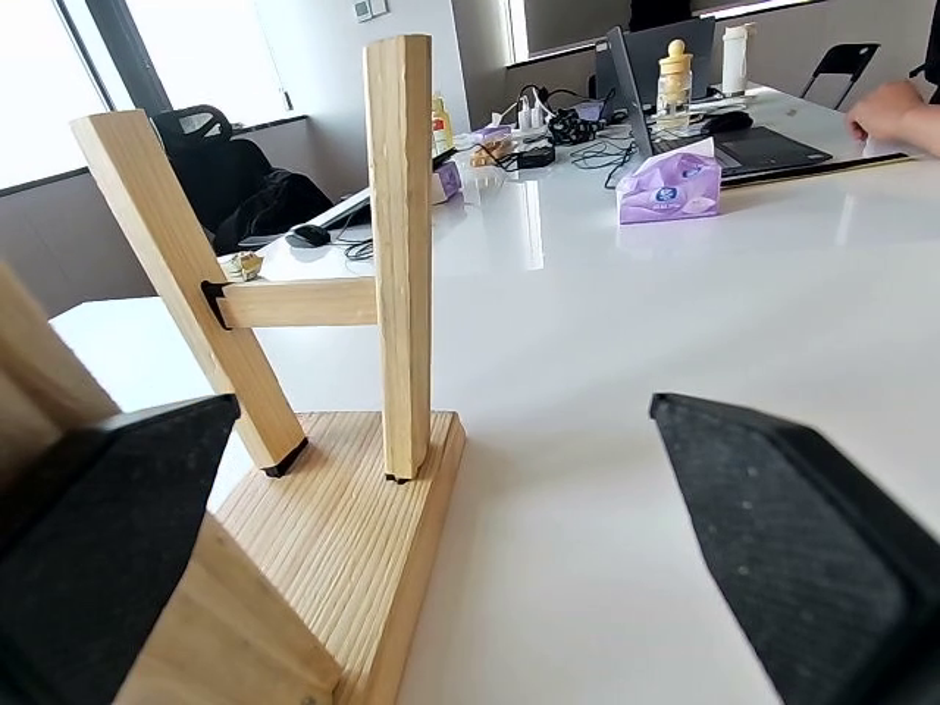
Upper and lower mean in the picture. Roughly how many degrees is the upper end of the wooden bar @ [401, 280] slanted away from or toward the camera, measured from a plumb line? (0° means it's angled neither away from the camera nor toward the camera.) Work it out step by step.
Ends: upper [391, 34]; lower [409, 479]
Axis, lower to upper (right, down, forward): x=0.03, y=-0.92, z=-0.39
Up: x=-0.17, y=-0.85, z=-0.50
Result: 5 deg away from the camera

